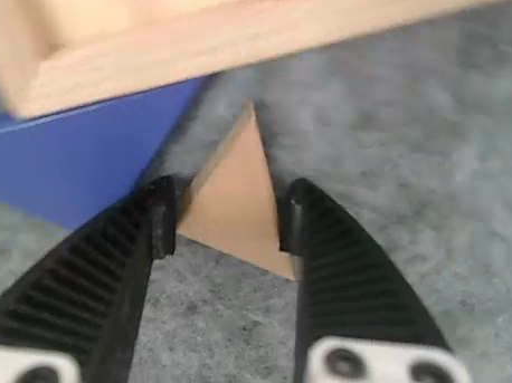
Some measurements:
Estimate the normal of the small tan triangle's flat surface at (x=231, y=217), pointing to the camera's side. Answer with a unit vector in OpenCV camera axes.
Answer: (0.04, 0.53, -0.85)
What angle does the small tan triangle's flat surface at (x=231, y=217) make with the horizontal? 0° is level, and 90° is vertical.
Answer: 9°
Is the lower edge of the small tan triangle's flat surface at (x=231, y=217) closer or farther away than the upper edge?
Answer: farther away
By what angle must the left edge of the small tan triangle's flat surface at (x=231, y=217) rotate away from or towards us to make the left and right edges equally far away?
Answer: 0°
